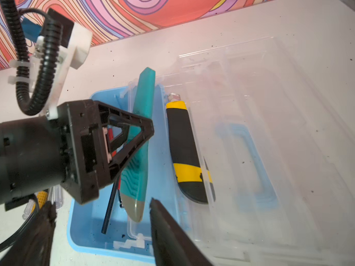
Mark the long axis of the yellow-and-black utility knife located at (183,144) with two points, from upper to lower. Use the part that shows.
(173,93) and (194,203)
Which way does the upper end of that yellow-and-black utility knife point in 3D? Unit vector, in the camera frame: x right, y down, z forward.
(-0.13, -0.84, 0.53)
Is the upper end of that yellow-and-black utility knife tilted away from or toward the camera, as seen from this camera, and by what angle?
31 deg away
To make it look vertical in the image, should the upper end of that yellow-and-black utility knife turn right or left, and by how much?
Turn it 11 deg right
